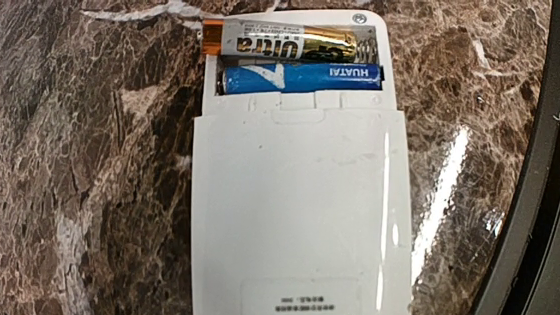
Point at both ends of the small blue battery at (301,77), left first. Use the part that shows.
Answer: (221,83) and (381,77)
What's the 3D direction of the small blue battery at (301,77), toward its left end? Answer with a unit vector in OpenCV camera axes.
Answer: (-0.99, 0.04, 0.10)
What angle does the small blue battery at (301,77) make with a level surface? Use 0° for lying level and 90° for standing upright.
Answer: 0°
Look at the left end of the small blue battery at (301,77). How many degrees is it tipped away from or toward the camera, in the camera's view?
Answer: away from the camera by 2°
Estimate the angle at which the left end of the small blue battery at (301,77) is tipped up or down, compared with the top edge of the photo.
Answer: down by 2°
